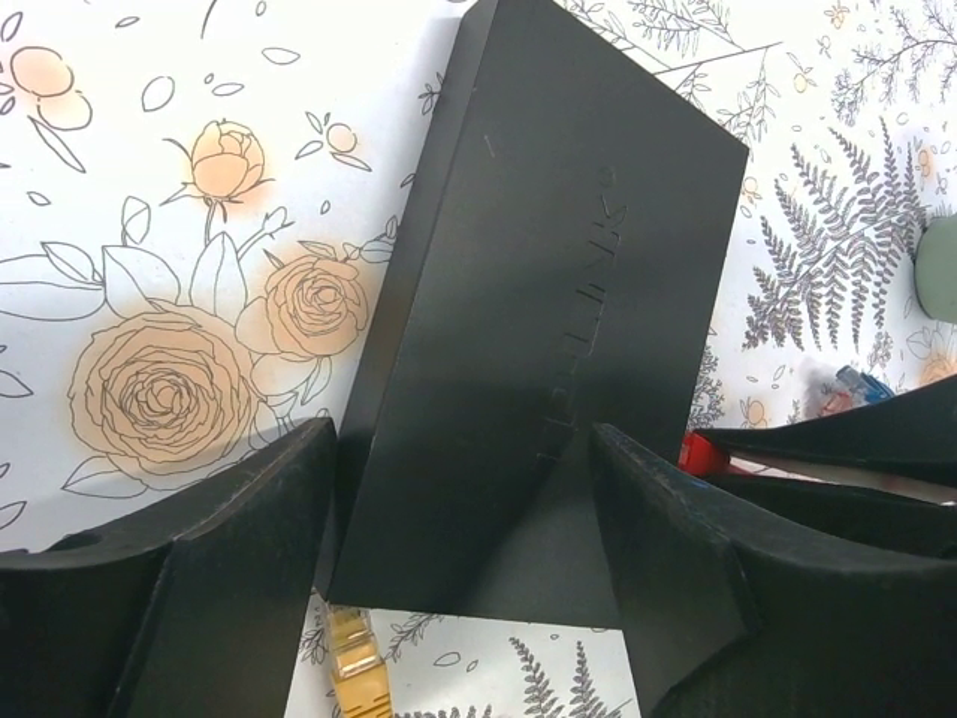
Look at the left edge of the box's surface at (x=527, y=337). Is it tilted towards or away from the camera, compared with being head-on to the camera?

Towards

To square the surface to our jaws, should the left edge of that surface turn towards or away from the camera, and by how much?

Turn it 26 degrees away from the camera

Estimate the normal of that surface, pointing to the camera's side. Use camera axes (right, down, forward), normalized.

[0.46, 0.05, -0.89]

